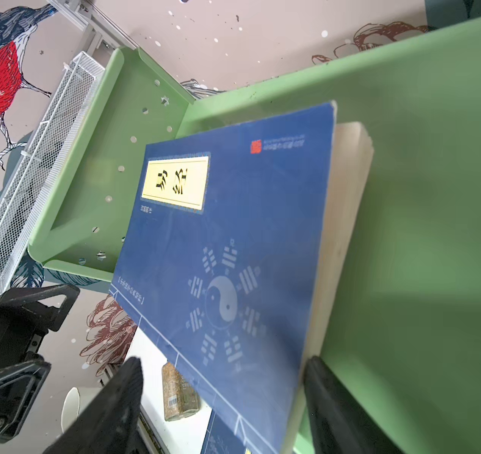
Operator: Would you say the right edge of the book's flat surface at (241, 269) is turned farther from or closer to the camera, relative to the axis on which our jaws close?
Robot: closer
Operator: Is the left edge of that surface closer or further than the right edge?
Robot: further
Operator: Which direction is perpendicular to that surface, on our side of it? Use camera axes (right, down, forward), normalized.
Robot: [-0.70, -0.17, -0.70]
